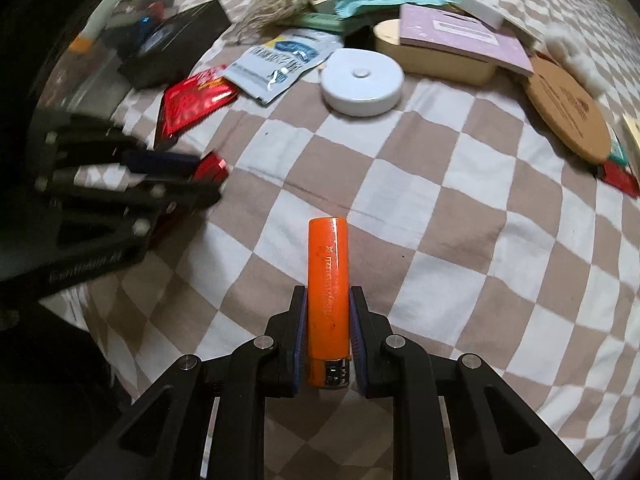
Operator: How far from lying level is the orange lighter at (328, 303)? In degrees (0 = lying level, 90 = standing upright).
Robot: 1 deg
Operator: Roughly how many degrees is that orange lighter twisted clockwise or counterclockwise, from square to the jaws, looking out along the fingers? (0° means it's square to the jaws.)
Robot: 2 deg counterclockwise
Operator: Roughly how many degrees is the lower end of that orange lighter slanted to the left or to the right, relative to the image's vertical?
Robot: 1 deg to the right
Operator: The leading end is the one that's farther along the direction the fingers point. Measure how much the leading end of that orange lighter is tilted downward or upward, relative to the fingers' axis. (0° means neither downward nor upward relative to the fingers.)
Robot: 62 deg upward
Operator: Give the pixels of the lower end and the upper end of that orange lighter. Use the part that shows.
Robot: (330, 387) and (326, 217)
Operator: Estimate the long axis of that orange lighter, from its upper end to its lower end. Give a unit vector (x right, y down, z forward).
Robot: [0.02, 0.98, -0.20]
